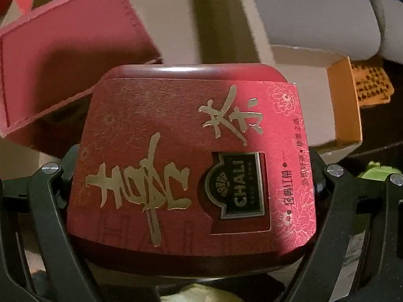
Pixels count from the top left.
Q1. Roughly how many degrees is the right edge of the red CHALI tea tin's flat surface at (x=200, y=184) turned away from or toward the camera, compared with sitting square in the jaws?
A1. toward the camera by 2 degrees

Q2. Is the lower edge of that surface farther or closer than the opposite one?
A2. closer

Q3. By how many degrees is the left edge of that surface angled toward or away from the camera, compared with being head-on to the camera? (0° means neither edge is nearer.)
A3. away from the camera by 1 degree

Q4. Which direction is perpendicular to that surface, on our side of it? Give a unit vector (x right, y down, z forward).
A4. [-0.01, -0.32, -0.95]

